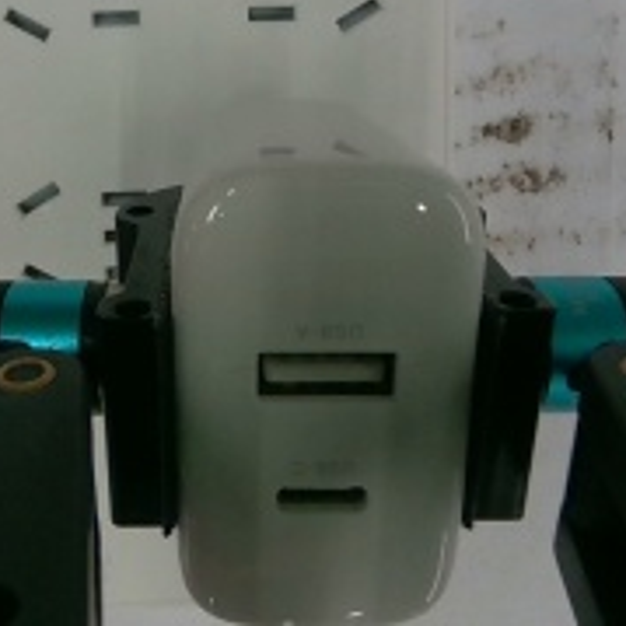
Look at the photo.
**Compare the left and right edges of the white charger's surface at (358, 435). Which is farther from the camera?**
right

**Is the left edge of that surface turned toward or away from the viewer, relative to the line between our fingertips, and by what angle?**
toward by 1°

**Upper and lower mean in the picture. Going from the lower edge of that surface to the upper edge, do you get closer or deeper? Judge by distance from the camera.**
closer

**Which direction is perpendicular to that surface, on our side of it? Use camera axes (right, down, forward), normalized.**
x=0.15, y=0.36, z=-0.92

